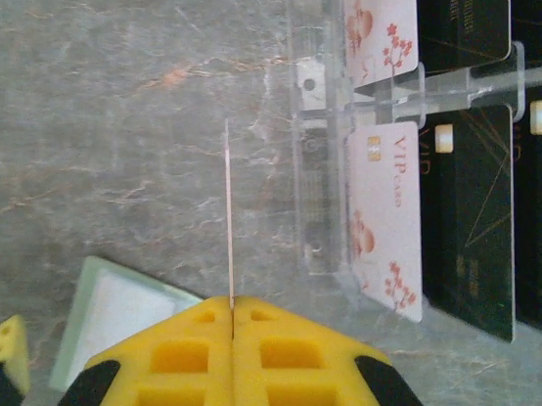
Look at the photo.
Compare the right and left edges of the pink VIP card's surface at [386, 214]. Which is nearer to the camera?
Right

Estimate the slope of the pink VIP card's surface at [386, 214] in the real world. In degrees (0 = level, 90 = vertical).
57 degrees

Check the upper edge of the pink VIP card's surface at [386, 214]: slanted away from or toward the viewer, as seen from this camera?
Toward

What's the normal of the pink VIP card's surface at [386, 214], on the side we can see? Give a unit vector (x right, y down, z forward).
[-0.89, 0.15, -0.43]

